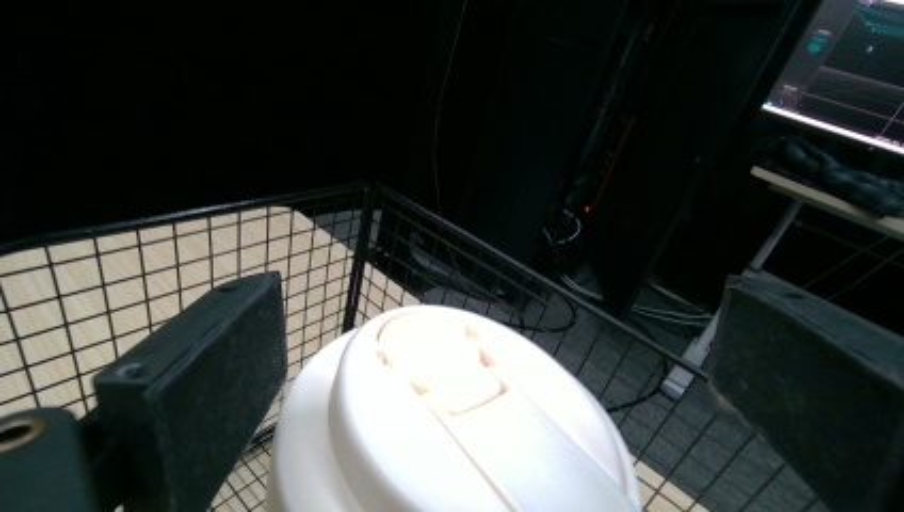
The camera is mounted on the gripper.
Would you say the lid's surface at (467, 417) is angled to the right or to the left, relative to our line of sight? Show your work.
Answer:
Normal (right, down, forward): [0.21, -0.85, -0.47]
Result: To the right
